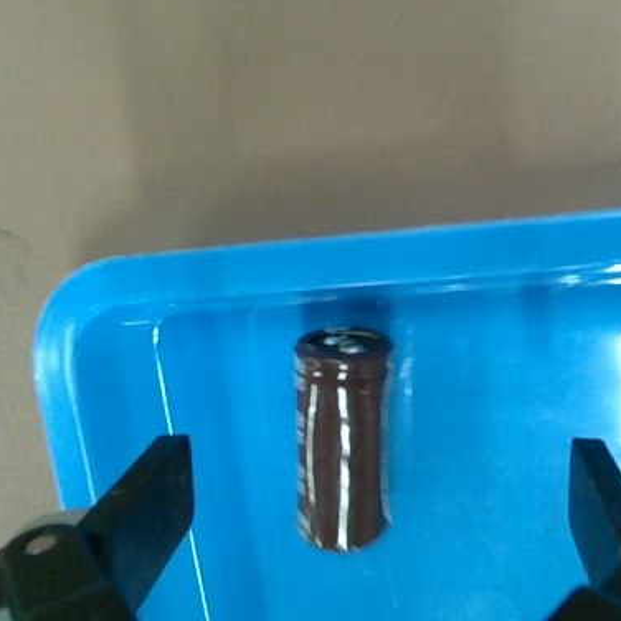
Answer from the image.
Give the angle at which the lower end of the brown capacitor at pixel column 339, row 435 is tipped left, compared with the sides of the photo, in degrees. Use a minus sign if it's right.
-1
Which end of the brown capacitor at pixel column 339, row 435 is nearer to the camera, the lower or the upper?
the upper end
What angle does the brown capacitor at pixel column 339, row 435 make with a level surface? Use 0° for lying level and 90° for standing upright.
0 degrees
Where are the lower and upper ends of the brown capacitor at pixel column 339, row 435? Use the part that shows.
column 341, row 551 and column 338, row 330
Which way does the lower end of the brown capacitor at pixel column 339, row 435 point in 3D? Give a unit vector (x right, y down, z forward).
x=0.02, y=0.97, z=0.25
